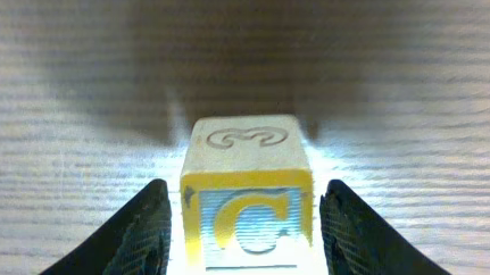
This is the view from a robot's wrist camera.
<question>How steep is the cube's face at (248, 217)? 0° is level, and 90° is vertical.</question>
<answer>3°</answer>
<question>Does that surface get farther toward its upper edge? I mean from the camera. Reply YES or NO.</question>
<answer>NO</answer>
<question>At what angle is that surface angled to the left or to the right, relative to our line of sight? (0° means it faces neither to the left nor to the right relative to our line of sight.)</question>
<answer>To the right by 1°</answer>
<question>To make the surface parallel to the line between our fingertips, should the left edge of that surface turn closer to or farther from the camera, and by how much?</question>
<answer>0°</answer>
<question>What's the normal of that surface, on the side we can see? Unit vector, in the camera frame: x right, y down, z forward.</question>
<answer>(0.01, 0.39, -0.92)</answer>
